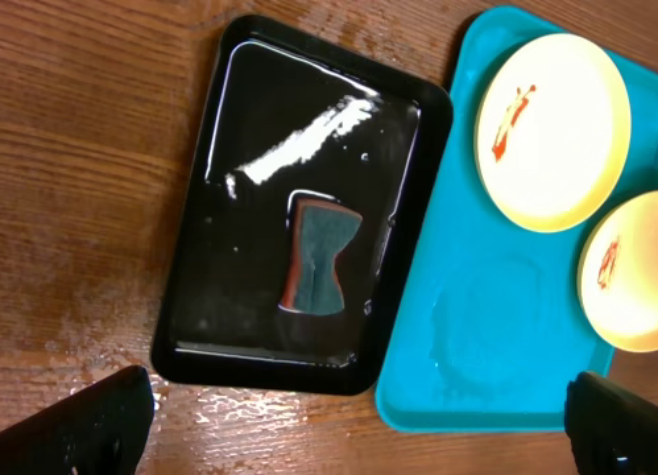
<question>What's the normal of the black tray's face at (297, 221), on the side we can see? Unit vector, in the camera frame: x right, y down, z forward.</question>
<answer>(0.27, 0.20, -0.94)</answer>
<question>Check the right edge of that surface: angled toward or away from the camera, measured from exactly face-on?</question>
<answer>away</answer>
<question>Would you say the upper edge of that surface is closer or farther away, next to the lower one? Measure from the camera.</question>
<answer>closer</answer>
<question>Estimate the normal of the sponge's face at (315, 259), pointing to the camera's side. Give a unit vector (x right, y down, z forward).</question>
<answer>(0.27, 0.19, -0.94)</answer>
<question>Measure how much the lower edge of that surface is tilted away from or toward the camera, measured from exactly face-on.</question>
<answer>away by 14 degrees</answer>
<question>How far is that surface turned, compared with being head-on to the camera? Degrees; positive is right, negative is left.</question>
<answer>15</answer>
